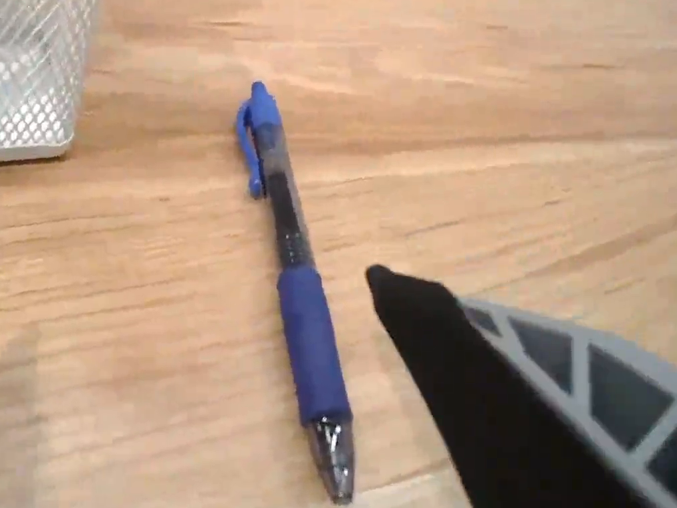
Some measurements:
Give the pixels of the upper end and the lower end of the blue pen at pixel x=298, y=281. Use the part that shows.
x=252, y=81 and x=345, y=503

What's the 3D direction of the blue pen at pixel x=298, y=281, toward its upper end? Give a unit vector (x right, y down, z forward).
[-0.21, -0.73, 0.65]

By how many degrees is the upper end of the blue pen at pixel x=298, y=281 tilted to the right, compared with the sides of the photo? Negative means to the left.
-12

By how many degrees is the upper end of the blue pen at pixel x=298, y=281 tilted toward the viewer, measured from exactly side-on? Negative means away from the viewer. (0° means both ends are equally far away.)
-44

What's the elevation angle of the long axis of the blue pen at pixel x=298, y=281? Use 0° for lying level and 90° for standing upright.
1°

